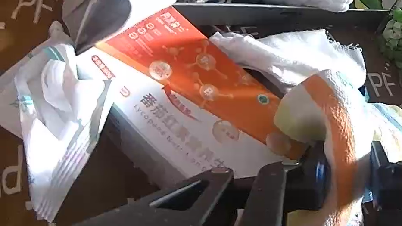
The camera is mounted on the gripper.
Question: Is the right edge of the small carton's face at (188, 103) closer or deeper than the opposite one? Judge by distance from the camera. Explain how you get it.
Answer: Normal (right, down, forward): [0.21, -0.53, -0.82]
Result: deeper

